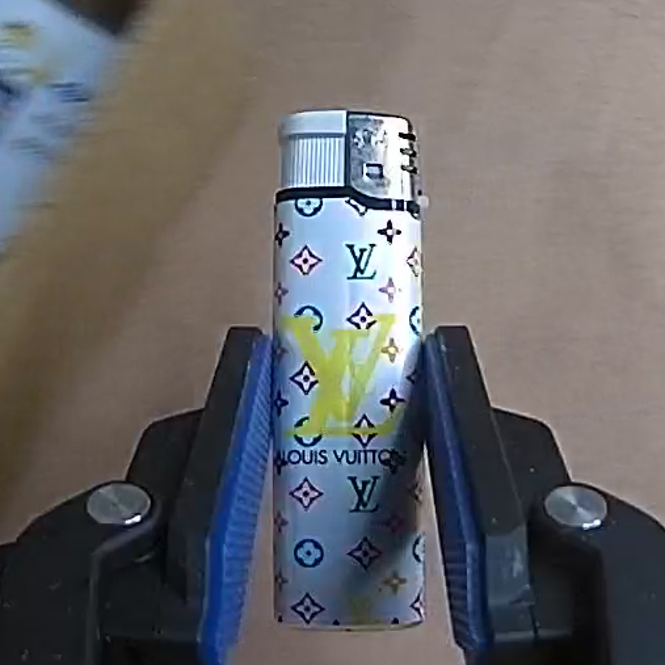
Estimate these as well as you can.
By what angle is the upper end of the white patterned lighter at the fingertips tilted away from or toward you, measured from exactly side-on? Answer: 3 degrees away
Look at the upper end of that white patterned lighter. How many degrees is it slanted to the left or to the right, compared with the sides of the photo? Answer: 0 degrees
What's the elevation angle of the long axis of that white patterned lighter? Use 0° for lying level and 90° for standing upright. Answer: 8 degrees
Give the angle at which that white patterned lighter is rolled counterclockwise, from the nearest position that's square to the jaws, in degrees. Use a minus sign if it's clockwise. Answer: 1
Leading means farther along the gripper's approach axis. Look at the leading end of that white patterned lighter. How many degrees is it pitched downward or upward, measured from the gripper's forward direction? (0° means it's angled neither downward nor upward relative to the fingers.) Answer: 56 degrees up
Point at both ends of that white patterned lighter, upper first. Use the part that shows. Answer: (347, 110) and (350, 632)
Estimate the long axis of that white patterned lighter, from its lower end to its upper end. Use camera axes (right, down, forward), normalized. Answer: [0.00, -0.99, 0.10]
